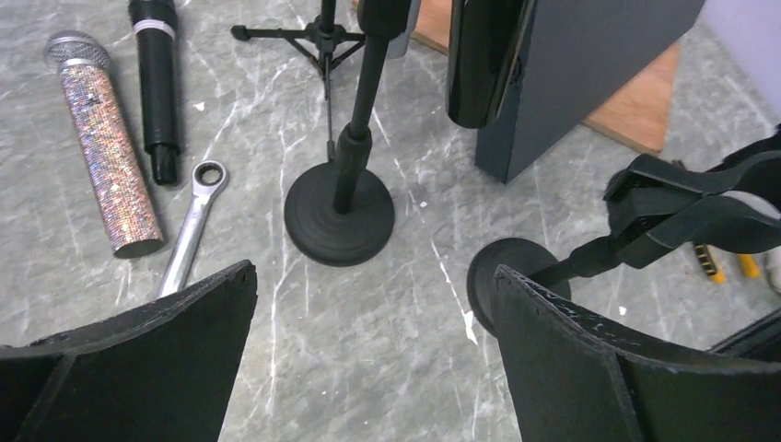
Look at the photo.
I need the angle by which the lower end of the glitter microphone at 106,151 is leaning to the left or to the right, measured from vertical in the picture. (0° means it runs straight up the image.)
18° right
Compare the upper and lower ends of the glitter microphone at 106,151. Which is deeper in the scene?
Upper
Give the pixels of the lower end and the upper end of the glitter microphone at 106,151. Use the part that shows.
140,255 and 67,30
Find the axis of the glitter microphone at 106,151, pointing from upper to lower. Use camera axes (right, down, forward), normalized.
(0.43, 0.88, -0.21)
